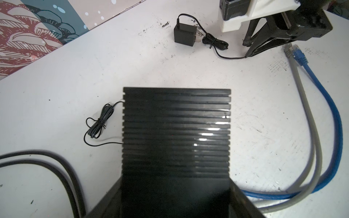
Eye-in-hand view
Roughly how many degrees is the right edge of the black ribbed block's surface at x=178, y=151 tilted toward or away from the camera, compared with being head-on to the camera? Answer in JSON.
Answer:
{"direction": "away", "degrees": 1}
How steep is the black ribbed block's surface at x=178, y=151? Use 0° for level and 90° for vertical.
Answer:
24°
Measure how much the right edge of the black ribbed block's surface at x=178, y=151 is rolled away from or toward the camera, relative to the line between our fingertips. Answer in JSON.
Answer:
{"direction": "toward", "degrees": 2}
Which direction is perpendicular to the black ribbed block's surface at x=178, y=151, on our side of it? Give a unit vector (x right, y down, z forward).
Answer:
(-0.01, -0.01, -1.00)
